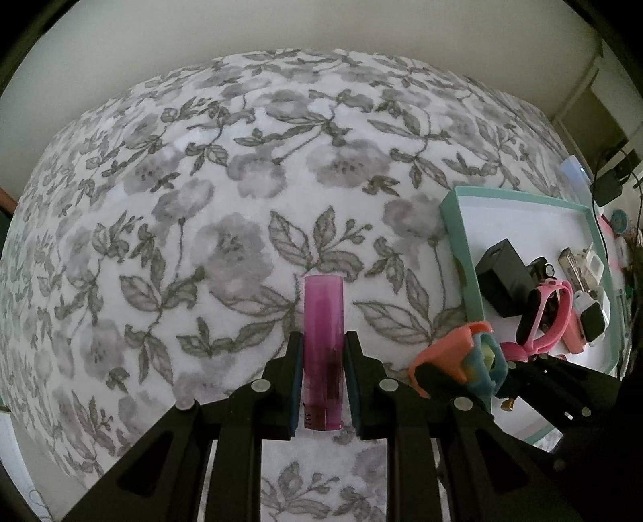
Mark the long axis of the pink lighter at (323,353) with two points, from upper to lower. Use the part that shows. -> (323,274) and (323,431)
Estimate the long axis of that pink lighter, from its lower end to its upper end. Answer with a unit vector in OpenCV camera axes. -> [0.00, -0.98, 0.22]
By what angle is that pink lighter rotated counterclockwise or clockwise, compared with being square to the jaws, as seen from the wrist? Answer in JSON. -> {"direction": "none", "degrees": 0}
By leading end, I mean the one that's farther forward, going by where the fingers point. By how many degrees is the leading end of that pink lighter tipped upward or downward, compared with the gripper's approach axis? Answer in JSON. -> {"direction": "up", "degrees": 66}
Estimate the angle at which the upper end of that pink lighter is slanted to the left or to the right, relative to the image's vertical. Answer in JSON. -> {"direction": "none", "degrees": 0}
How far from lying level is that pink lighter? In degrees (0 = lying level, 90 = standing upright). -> 6 degrees.
